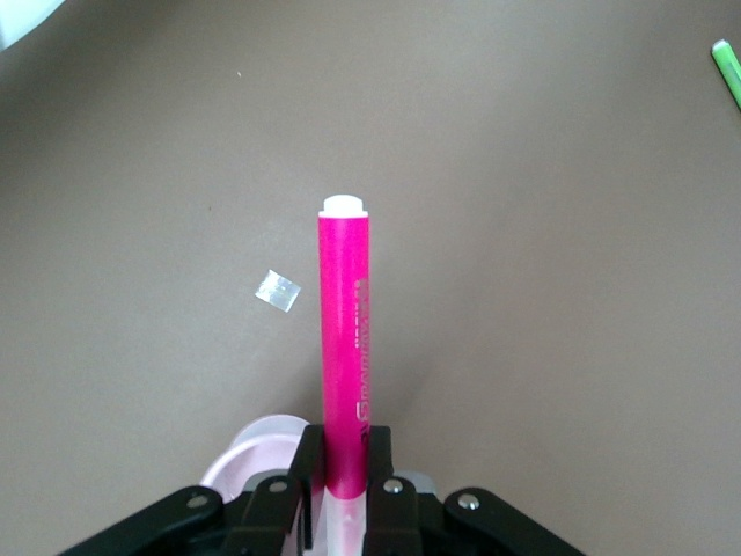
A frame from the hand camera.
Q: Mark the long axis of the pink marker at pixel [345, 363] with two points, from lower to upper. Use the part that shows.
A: [348, 555] and [343, 195]
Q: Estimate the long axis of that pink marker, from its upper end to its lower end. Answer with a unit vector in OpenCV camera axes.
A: (0.00, 0.99, 0.15)
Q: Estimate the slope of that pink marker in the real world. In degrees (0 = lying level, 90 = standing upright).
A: 16°
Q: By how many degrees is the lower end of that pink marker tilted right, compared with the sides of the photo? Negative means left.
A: 1
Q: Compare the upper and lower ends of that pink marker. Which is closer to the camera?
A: The upper end
